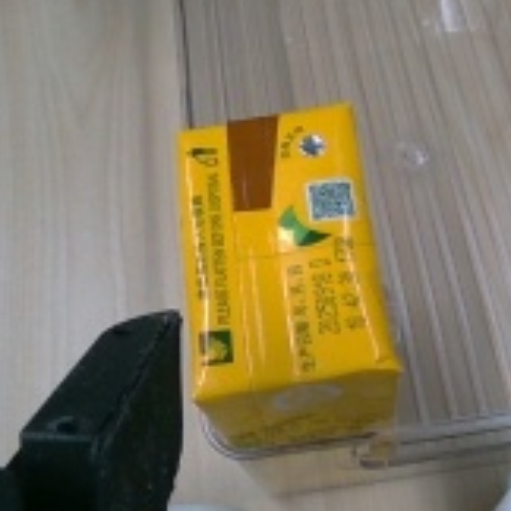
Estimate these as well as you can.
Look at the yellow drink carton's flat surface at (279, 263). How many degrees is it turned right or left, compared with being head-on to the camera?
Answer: left by 8°
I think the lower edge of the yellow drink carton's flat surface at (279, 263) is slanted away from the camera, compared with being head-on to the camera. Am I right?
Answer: no
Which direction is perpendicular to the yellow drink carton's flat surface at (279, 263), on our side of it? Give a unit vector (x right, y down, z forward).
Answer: (-0.15, -0.46, -0.88)
